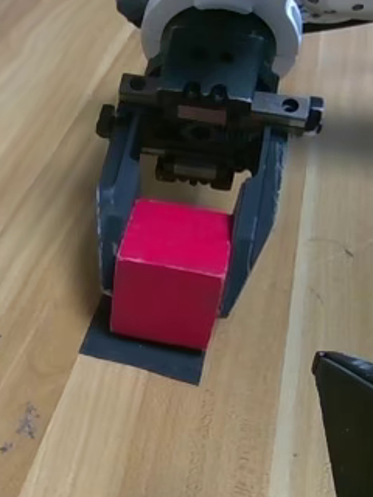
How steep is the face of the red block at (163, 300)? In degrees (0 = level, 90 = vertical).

88°

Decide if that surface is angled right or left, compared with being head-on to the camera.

left

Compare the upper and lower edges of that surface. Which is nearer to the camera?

the upper edge

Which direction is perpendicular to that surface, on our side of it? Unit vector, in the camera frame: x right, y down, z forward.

x=-0.12, y=0.57, z=-0.81

